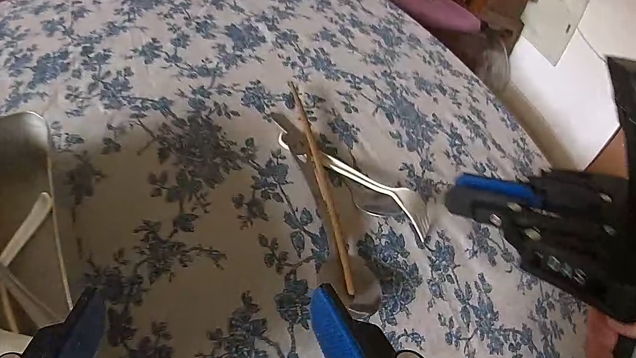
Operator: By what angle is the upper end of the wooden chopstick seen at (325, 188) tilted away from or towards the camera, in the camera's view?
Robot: Away by 35 degrees.
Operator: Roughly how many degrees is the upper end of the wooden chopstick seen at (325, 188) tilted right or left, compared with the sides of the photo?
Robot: Left by 16 degrees.
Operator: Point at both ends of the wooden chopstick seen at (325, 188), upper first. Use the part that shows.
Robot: (291, 82) and (351, 296)
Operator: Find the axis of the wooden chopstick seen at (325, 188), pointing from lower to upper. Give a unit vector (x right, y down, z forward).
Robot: (-0.23, -0.80, 0.55)
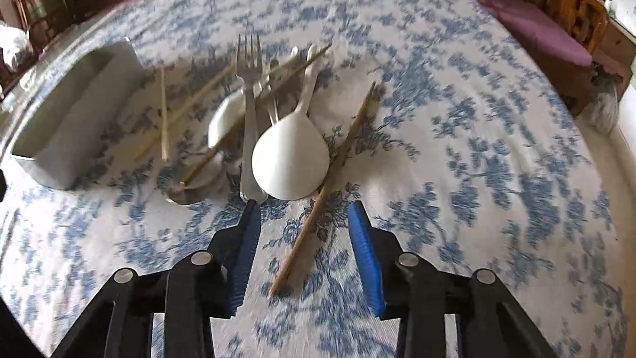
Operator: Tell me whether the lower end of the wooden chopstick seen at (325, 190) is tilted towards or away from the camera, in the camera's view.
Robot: Towards.
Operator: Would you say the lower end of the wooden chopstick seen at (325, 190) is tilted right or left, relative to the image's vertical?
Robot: Left.
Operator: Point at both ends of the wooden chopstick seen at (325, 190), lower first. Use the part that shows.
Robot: (271, 296) and (374, 81)
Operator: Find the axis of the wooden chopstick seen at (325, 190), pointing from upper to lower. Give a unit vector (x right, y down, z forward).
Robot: (-0.39, 0.77, -0.50)
